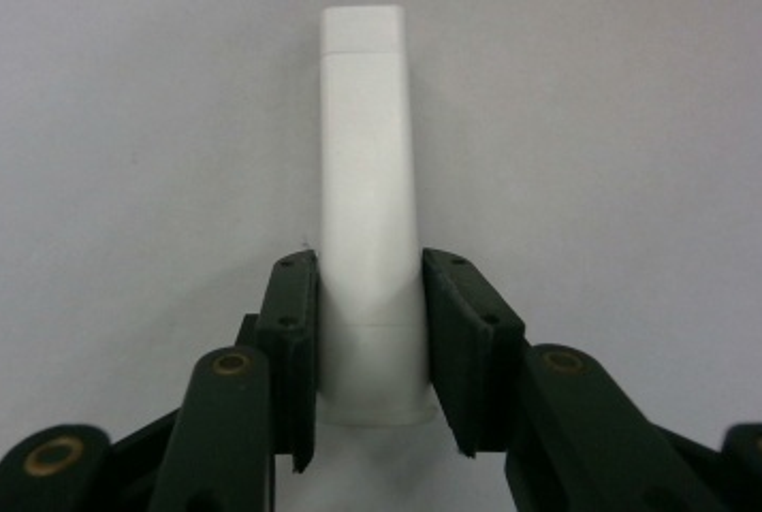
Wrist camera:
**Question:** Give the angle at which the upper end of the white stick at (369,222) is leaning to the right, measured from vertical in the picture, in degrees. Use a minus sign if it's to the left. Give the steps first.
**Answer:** Ends: upper (363,7); lower (374,425)
Result: -1

